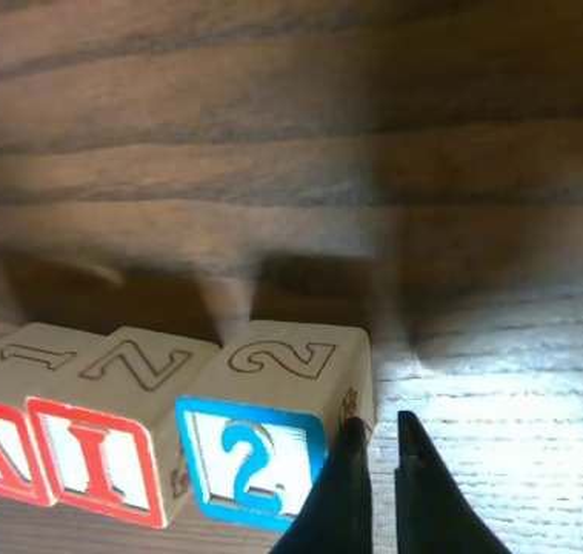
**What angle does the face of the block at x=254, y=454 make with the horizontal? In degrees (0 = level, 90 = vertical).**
3 deg.

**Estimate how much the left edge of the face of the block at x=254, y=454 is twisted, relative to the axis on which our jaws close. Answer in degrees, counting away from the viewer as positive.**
12

